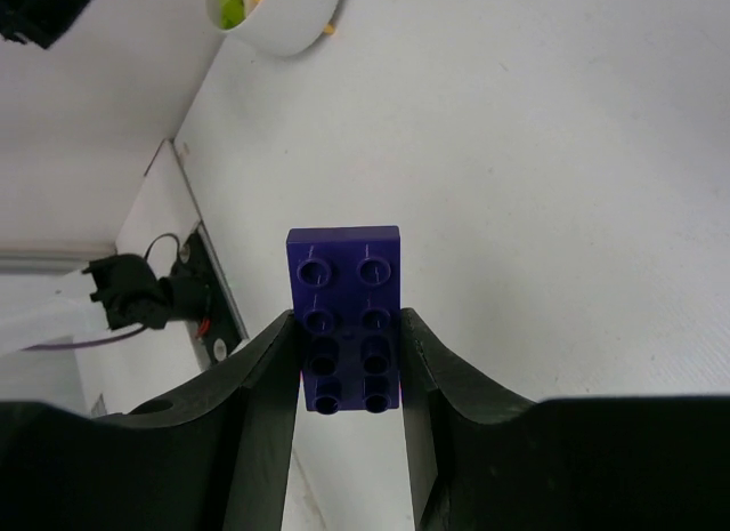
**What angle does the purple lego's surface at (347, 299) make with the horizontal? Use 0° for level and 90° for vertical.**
50 deg

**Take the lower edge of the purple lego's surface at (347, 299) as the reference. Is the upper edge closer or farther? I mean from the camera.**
Closer

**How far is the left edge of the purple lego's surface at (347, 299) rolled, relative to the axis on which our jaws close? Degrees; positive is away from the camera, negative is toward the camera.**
-3

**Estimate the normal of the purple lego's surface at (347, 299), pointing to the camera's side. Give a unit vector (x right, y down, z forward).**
[0.04, 0.41, -0.91]

